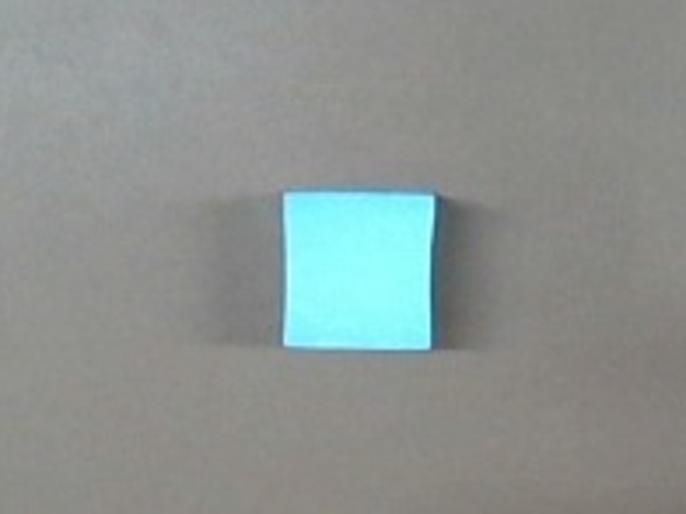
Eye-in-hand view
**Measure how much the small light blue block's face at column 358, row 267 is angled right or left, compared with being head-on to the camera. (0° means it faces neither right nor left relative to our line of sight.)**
right by 1 degree

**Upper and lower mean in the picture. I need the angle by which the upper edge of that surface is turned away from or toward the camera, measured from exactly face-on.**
toward the camera by 5 degrees

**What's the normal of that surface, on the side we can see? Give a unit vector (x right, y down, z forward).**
(0.01, 0.07, -1.00)

